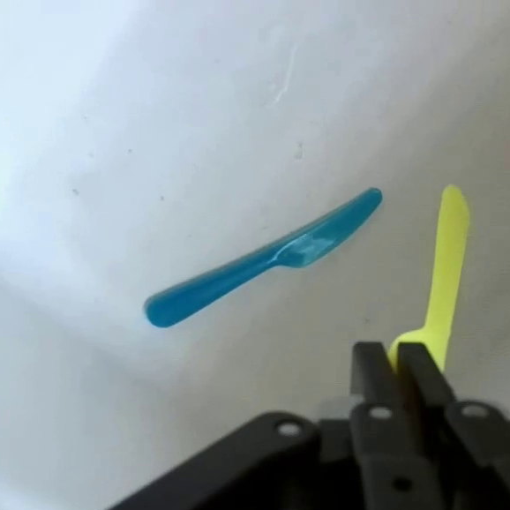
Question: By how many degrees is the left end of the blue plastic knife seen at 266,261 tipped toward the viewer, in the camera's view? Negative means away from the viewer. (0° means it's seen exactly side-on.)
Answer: -2

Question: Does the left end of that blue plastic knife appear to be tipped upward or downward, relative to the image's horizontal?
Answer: down

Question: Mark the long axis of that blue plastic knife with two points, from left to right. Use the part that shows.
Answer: 147,316 and 387,204

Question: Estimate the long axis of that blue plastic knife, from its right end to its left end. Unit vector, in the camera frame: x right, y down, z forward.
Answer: [-0.91, 0.42, 0.04]

